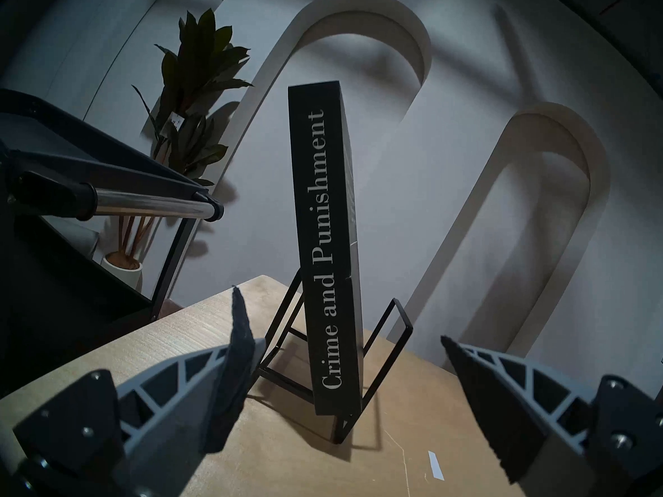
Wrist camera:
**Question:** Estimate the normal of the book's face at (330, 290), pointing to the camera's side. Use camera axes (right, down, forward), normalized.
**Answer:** x=-0.12, y=0.07, z=-0.99

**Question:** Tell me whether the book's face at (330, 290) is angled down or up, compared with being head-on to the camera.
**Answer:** Down.

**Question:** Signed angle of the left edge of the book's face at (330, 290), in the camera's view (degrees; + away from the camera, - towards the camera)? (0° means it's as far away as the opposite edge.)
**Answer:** 7

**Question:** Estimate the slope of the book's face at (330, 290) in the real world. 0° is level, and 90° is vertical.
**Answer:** 89 deg.

